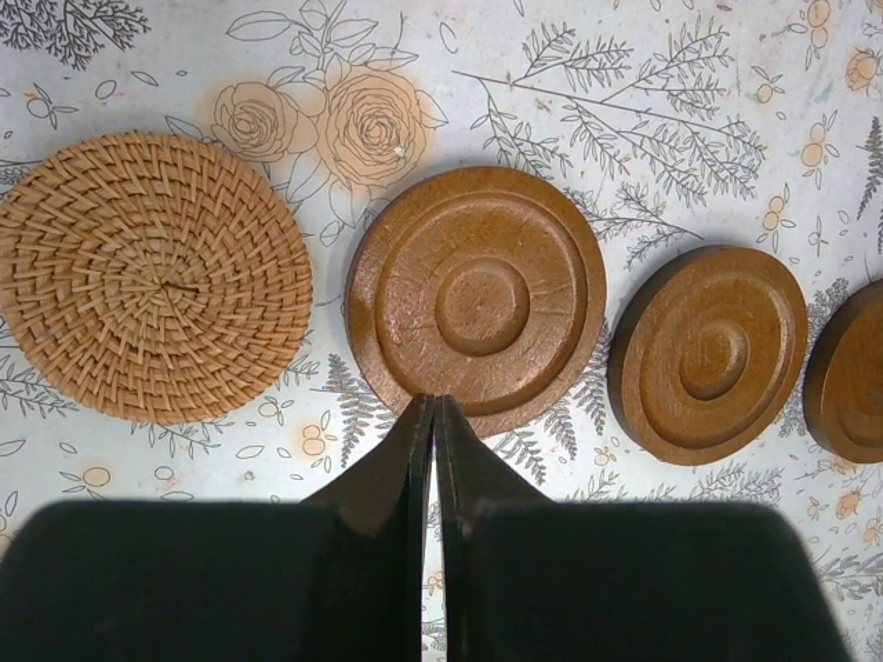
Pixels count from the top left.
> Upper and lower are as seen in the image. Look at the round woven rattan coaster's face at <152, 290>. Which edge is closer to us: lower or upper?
The upper edge.
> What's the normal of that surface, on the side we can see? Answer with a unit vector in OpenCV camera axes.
x=0.29, y=0.21, z=-0.93
